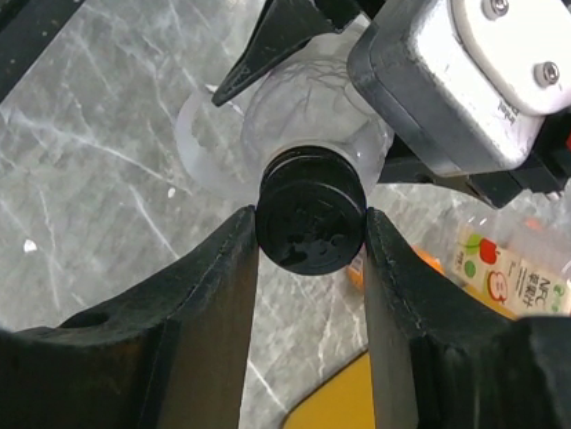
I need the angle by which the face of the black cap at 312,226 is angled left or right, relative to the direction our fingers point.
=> 4 degrees right
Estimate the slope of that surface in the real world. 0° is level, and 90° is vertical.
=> 25 degrees
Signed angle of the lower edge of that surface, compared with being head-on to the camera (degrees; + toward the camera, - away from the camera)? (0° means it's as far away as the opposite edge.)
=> -26
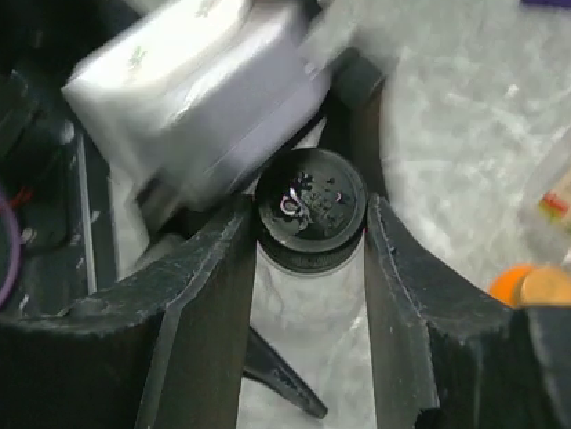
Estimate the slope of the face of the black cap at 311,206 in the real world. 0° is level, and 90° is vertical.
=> 5 degrees
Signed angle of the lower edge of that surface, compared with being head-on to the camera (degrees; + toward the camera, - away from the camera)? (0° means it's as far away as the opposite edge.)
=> 16
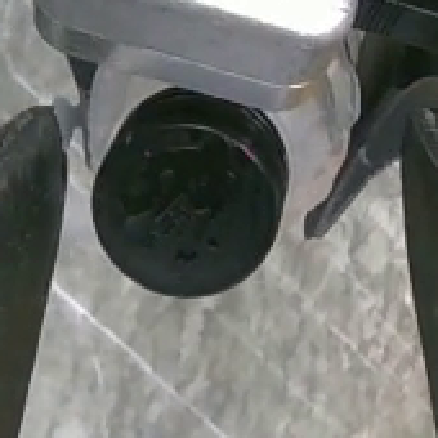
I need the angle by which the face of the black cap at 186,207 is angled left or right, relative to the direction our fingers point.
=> 4 degrees left
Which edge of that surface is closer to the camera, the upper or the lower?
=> upper
